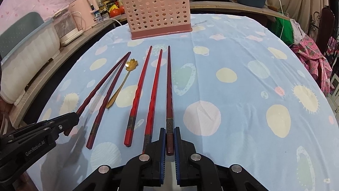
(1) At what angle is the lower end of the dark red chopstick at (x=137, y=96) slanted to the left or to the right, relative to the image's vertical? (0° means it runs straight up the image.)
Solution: To the left by 13°.
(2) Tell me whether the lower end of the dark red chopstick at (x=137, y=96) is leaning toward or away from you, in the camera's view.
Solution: Toward me.
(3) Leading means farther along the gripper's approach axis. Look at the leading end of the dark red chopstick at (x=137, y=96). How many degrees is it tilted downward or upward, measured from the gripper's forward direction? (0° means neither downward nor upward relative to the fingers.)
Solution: Upward by 34°.
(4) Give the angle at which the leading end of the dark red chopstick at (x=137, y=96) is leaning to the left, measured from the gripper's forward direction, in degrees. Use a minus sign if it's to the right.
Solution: -1
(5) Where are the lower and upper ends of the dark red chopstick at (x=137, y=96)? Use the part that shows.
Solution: (x=127, y=146) and (x=151, y=46)
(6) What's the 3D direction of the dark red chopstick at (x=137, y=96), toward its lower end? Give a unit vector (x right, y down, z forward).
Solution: x=-0.02, y=0.73, z=-0.68
